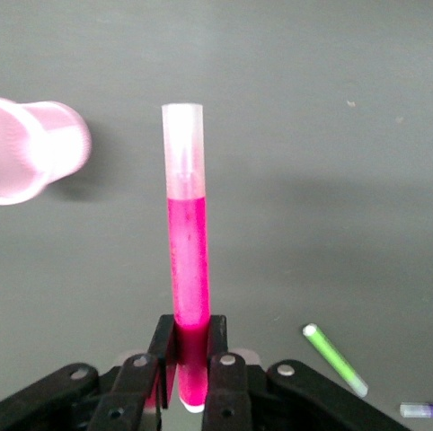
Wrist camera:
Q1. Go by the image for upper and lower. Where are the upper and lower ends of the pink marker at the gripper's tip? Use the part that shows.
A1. (182, 104) and (196, 411)

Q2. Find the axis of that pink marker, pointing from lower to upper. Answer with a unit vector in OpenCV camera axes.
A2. (-0.03, -0.99, -0.14)

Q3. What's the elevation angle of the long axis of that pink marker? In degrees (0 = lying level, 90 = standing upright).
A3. 10°

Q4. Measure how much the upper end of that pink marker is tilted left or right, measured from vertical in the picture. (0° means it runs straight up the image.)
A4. 3° left

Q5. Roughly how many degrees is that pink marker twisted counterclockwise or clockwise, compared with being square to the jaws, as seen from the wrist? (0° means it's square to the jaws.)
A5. 1° counterclockwise

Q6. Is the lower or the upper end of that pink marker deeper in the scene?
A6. Lower

